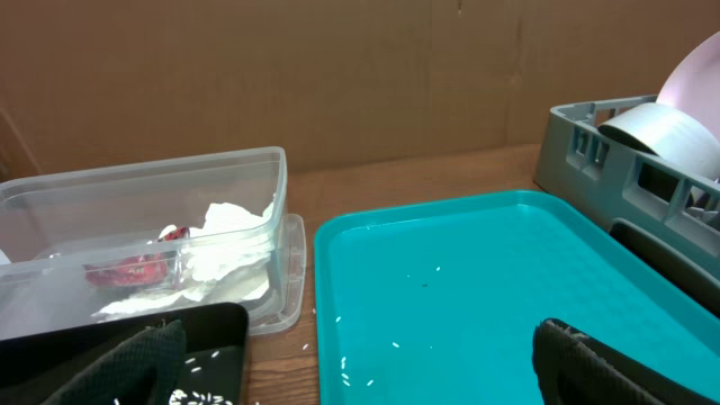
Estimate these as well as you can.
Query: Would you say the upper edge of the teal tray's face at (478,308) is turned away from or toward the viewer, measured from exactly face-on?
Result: away
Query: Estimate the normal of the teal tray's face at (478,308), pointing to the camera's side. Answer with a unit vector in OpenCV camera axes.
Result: [-0.09, -0.87, -0.49]
